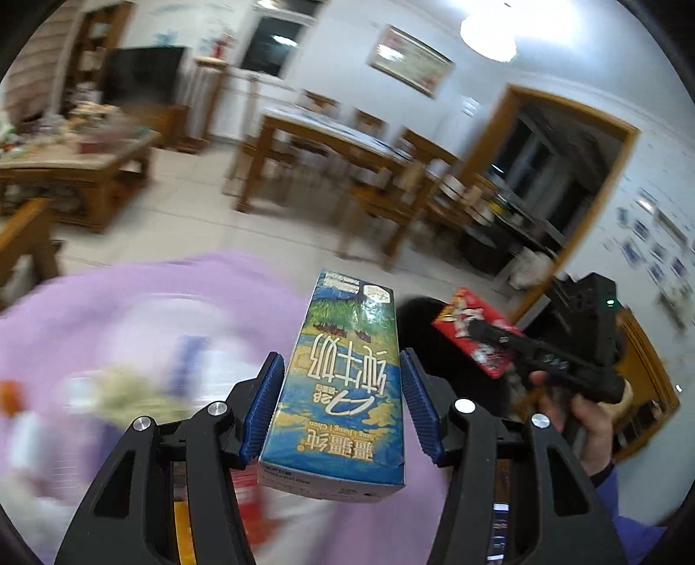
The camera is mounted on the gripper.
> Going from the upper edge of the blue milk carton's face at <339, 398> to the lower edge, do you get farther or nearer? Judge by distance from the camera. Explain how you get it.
Normal (right, down, forward): x=0.24, y=-0.81, z=-0.53
Result: Nearer.
